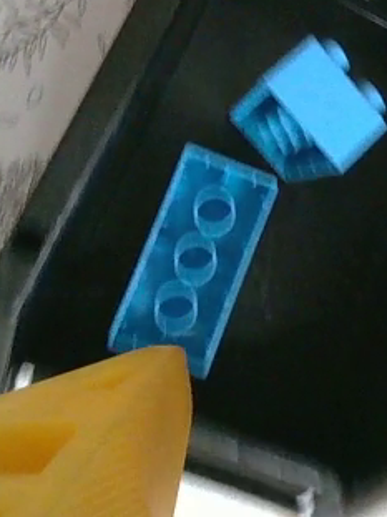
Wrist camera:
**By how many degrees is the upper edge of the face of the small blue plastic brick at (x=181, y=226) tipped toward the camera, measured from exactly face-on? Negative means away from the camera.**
5

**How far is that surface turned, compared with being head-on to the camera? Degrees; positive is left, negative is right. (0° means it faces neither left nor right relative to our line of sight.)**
2

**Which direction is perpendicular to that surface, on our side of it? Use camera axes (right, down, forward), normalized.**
x=-0.02, y=0.13, z=-0.99

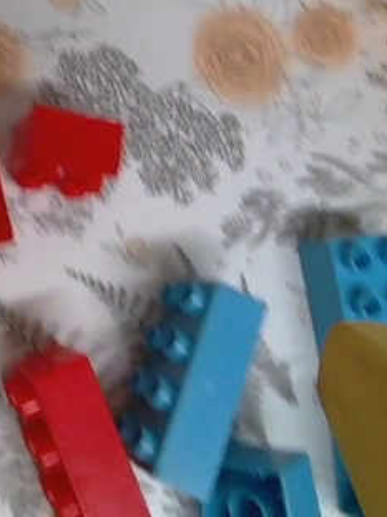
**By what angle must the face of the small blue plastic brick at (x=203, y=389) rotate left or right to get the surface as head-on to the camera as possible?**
Turn it left by 28 degrees.

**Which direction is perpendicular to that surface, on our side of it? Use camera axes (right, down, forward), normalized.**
x=0.46, y=-0.03, z=-0.89

